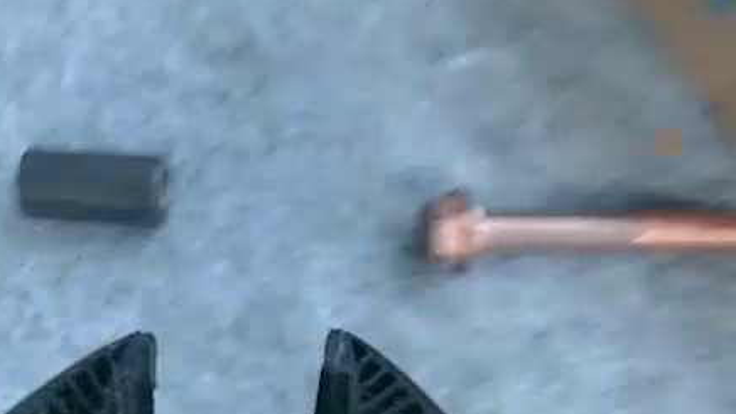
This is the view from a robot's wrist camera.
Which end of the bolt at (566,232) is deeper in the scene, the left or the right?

the right end

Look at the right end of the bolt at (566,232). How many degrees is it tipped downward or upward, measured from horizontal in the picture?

upward by 1°

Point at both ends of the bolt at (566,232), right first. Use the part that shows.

(735,231) and (419,234)

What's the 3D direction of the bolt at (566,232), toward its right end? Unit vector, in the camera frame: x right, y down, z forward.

[0.97, -0.01, 0.22]

